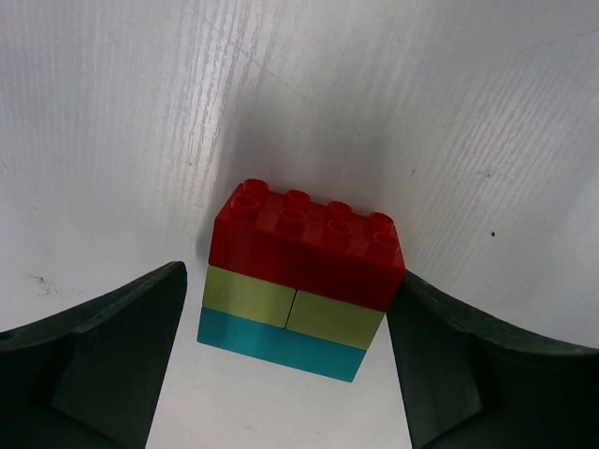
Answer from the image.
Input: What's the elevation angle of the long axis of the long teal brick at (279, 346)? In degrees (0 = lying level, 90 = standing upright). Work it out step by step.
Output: Ends: right (362, 368); left (197, 324)
Axis, left to right (right, down, forward): x=0.96, y=0.28, z=0.08
Up: x=-0.11, y=0.46, z=-0.88
Result: 2 deg
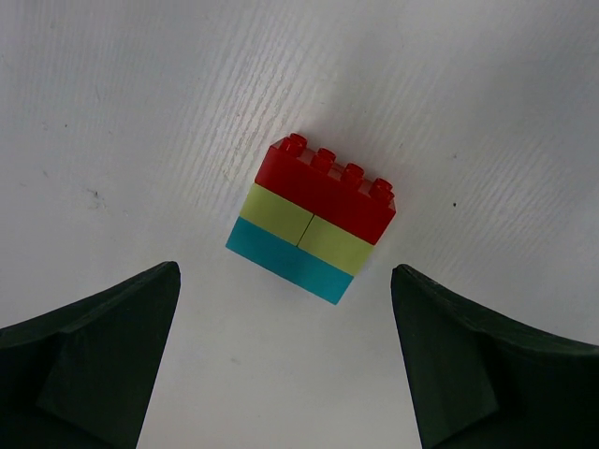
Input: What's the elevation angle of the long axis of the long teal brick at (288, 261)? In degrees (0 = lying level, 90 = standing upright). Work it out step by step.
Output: Ends: right (345, 292); left (231, 229)
Axis, left to right (right, down, forward): x=0.87, y=0.49, z=0.02
Up: x=-0.18, y=0.35, z=-0.92
Result: 0 deg
